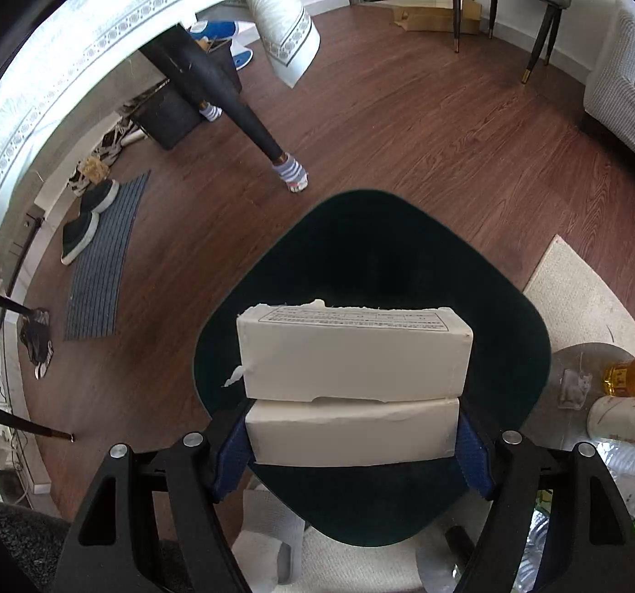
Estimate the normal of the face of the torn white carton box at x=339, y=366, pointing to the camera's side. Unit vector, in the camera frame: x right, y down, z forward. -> [-0.13, 0.13, -0.98]
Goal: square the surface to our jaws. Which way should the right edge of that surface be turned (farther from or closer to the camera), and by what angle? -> Turn it 1 degree farther from the camera
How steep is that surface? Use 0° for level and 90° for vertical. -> 25 degrees
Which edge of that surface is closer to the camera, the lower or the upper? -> Upper
